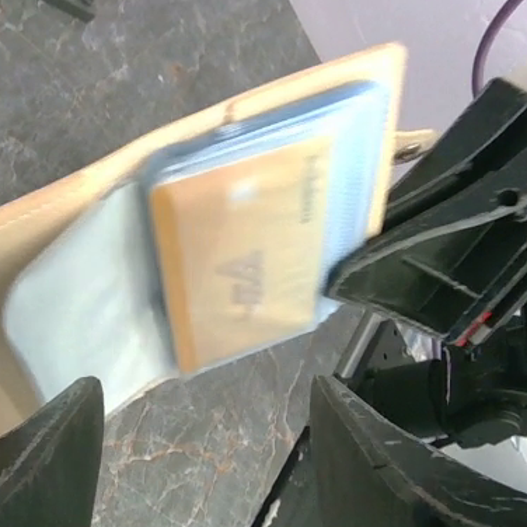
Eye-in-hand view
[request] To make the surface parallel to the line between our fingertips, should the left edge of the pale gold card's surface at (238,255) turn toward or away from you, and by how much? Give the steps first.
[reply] Normal (right, down, forward): x=0.46, y=0.59, z=-0.66
Line between the fingertips: x=1.00, y=0.00, z=0.09
Result: Turn it 24° away from me
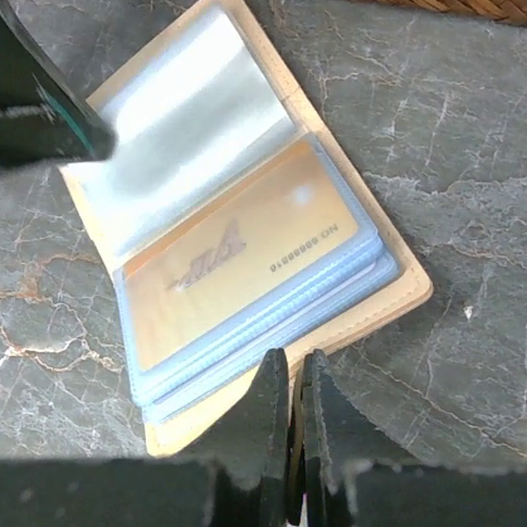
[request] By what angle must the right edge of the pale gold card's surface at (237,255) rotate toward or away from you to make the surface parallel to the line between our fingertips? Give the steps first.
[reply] Normal (right, down, forward): x=-0.52, y=-0.48, z=-0.71
Line between the fingertips: x=1.00, y=0.00, z=-0.08
Result: Turn it 27° away from me
